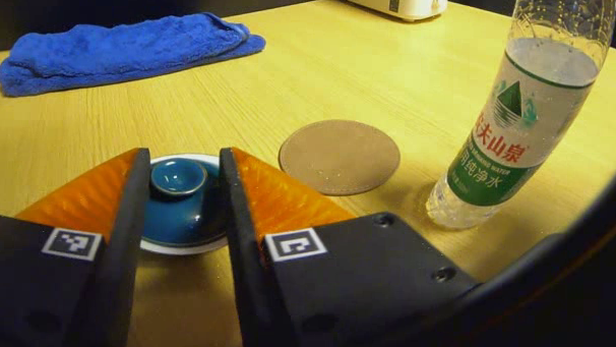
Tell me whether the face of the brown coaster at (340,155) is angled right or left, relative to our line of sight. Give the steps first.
Normal (right, down, forward): (0.13, -0.65, -0.75)
Result: Right.
